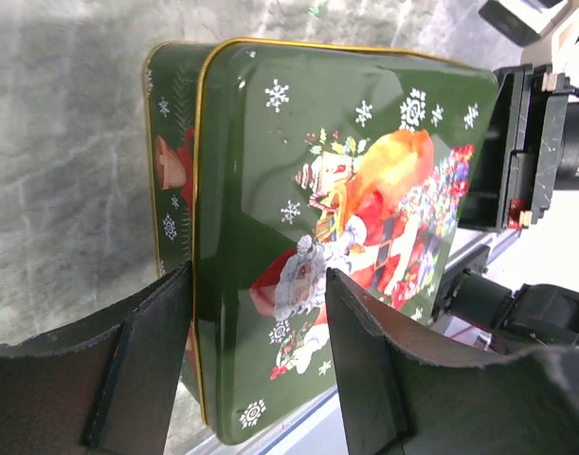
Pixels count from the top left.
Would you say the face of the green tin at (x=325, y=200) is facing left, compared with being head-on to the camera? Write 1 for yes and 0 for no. 0
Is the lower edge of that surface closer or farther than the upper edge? Farther
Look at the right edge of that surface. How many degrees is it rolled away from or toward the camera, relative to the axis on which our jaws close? 38 degrees away from the camera
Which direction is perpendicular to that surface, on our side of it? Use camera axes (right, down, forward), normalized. x=0.64, y=0.35, z=-0.69
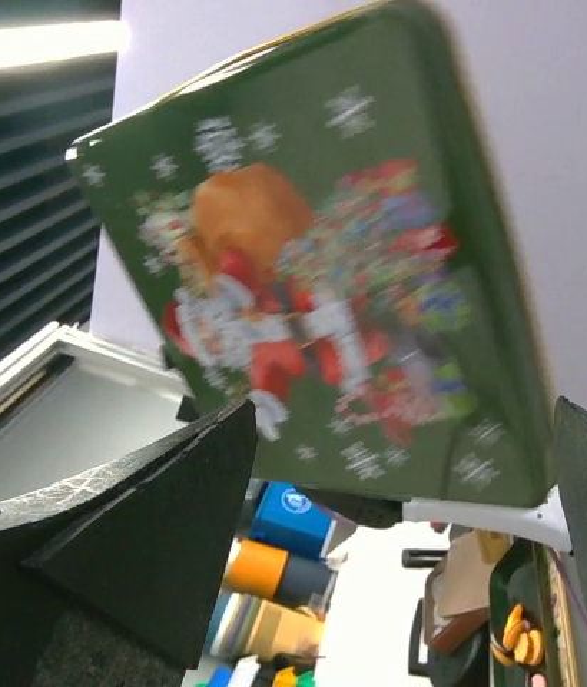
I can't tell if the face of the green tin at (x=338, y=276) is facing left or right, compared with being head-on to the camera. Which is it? Left
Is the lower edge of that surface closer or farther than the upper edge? Farther
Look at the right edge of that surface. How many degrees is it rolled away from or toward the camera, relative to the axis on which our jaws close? 25 degrees toward the camera
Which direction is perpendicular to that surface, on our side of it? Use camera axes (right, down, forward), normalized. x=-0.59, y=0.47, z=-0.65
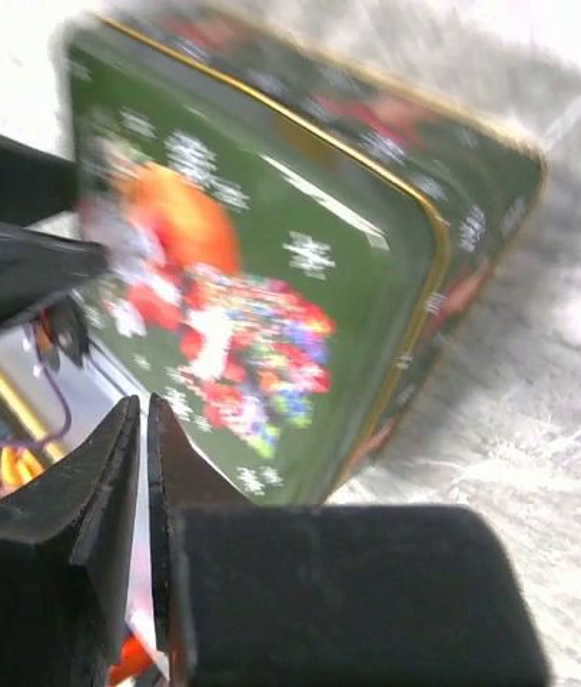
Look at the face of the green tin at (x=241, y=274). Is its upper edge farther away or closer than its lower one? Closer
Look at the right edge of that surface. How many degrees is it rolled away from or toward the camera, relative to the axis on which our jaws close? 53 degrees toward the camera
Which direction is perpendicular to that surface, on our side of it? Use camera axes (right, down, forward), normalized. x=-0.69, y=0.43, z=-0.59
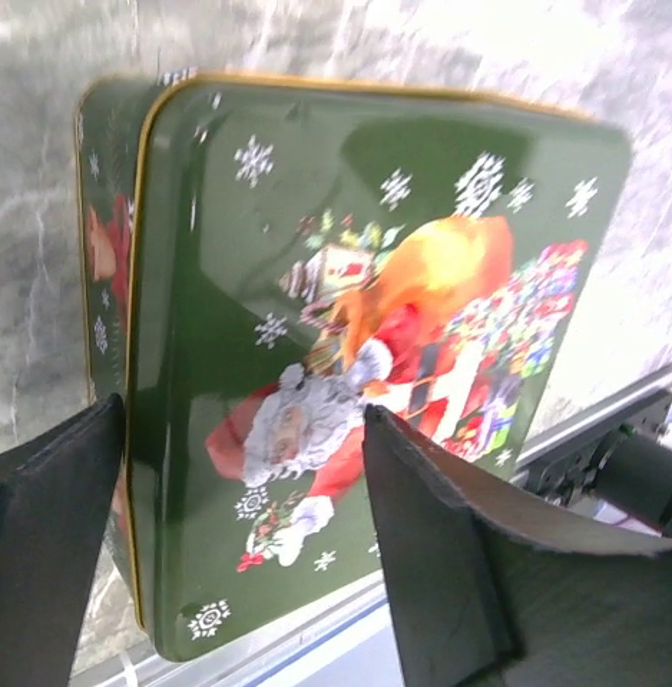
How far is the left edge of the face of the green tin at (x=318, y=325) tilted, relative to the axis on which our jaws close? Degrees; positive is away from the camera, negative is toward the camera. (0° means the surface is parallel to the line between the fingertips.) -32
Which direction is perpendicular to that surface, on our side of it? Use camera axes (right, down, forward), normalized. x=0.61, y=0.42, z=-0.67
